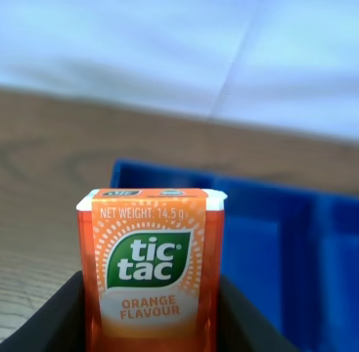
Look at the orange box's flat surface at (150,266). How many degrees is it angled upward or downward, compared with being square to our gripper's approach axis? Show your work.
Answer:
Normal (right, down, forward): (0.08, 0.19, -0.98)
Fingers: (-0.03, -0.45, 0.89)
Result: 16 degrees upward
